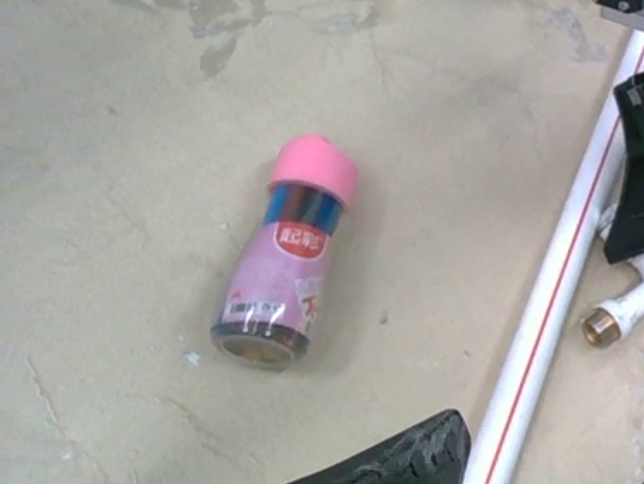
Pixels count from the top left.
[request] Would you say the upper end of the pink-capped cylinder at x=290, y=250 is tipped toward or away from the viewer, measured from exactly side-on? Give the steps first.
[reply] Ends: upper x=328, y=138; lower x=252, y=365
Axis, lower to upper (right, down, forward): x=0.24, y=-0.83, z=0.50
Result: Away
